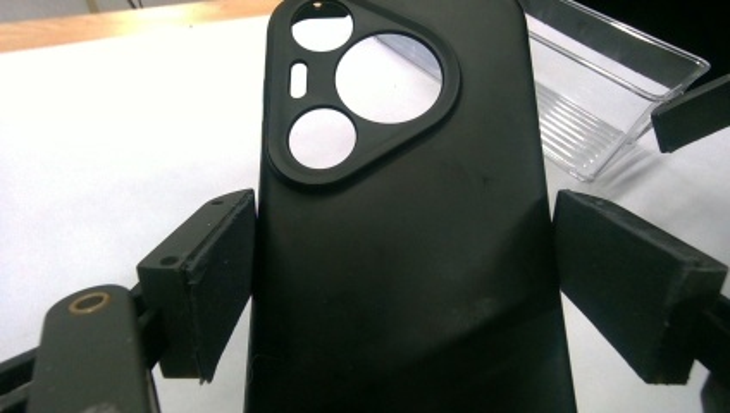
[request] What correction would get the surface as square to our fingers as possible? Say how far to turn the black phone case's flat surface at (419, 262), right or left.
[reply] Turn it 1° right
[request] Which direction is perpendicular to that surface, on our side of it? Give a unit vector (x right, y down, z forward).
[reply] [-0.01, -0.26, -0.97]
